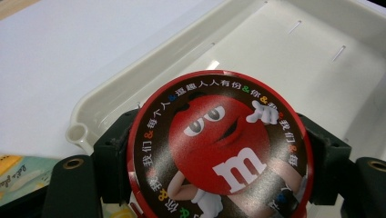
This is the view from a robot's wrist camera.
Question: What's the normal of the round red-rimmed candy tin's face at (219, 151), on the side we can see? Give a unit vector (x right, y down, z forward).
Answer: (0.04, -0.36, -0.93)

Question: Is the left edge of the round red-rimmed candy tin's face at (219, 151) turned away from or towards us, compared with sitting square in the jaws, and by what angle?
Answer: 2 degrees towards

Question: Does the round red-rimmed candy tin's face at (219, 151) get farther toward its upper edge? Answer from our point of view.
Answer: Yes

